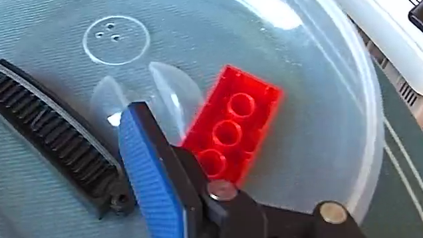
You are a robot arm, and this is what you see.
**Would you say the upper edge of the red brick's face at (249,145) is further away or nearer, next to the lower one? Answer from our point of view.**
further away

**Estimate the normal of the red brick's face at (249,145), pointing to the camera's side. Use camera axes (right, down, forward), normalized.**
[0.18, -0.47, -0.86]

